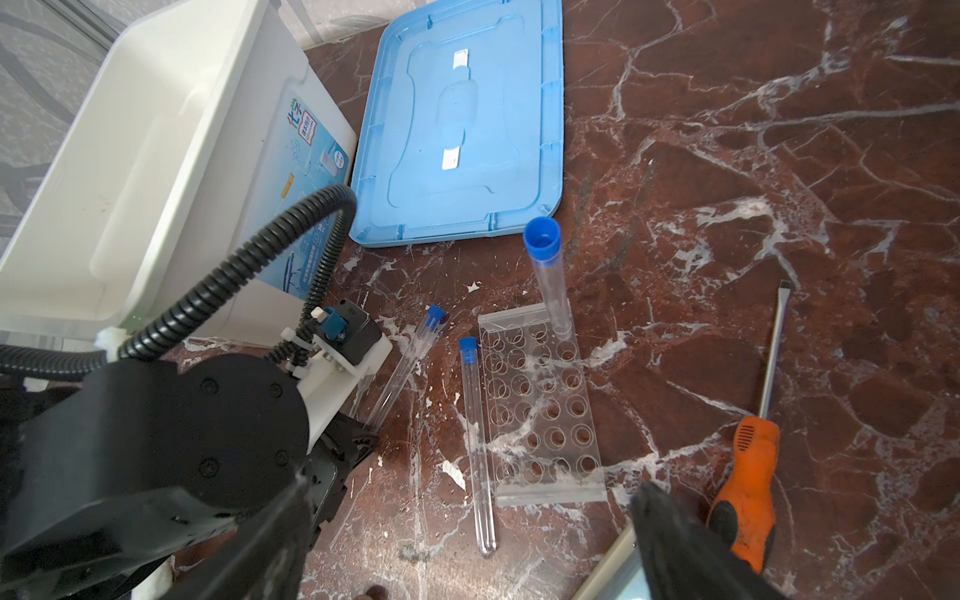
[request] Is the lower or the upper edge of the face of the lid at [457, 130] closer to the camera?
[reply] Lower
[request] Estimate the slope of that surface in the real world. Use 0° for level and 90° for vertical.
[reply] 0 deg
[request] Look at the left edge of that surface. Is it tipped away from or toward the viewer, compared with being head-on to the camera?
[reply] Away
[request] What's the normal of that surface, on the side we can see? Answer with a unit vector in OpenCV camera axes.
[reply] [-0.30, -0.31, -0.91]
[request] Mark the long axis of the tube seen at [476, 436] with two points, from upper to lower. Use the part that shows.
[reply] [466, 337] and [487, 557]
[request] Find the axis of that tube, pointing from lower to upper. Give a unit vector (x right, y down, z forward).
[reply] [-0.11, -0.94, 0.33]
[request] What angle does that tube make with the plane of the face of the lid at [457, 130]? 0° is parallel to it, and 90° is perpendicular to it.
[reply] 1 deg
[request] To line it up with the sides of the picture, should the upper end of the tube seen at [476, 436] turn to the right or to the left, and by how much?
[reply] Turn it right by 5 deg
